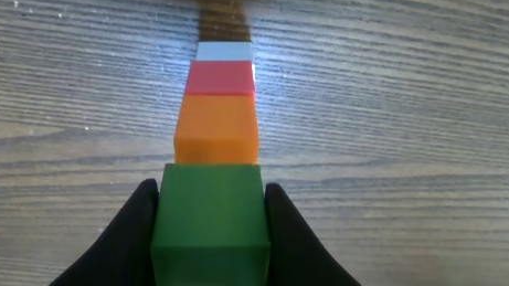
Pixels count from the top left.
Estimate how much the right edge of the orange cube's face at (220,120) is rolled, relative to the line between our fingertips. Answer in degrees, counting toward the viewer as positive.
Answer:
3
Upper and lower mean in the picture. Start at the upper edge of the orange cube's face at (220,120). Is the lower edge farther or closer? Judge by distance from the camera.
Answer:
Closer.
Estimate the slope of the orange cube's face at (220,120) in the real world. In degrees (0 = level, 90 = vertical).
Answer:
87 degrees.
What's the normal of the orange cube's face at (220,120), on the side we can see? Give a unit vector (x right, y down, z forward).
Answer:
x=0.03, y=-0.77, z=-0.64
